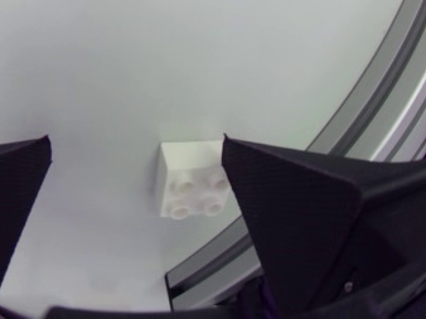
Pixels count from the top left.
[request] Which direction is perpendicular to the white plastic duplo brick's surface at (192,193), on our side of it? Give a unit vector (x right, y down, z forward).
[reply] (0.33, 0.60, -0.73)
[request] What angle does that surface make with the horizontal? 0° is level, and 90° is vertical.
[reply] 2°
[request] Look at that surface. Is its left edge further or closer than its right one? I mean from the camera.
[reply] closer
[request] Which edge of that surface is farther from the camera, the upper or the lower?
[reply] lower
